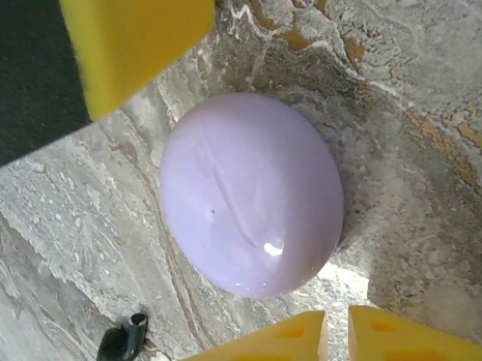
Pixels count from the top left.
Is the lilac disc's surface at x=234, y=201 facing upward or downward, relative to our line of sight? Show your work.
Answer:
Normal (right, down, forward): (-0.62, 0.12, -0.77)
Result: down
